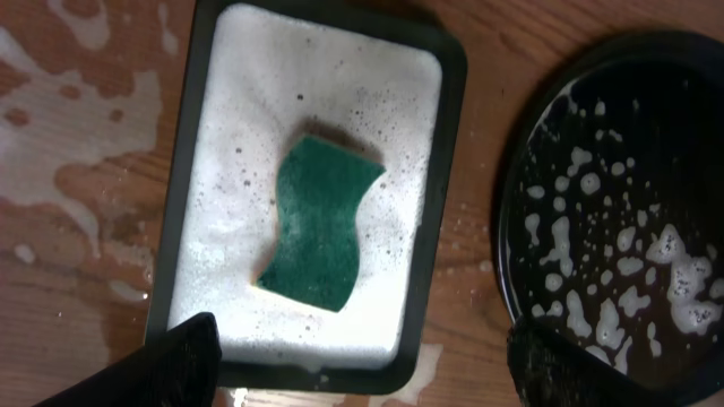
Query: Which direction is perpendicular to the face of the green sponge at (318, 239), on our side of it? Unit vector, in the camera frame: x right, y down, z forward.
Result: [0.22, 0.05, -0.97]
